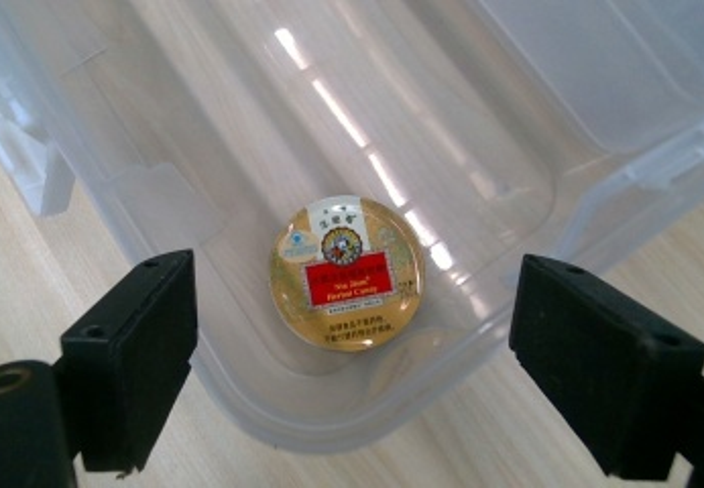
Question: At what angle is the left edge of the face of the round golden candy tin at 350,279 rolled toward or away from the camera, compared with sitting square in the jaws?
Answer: 0°

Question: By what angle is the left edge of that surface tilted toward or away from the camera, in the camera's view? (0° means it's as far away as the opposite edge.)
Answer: toward the camera by 5°

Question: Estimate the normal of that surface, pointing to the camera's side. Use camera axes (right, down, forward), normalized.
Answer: x=0.09, y=-0.12, z=-0.99

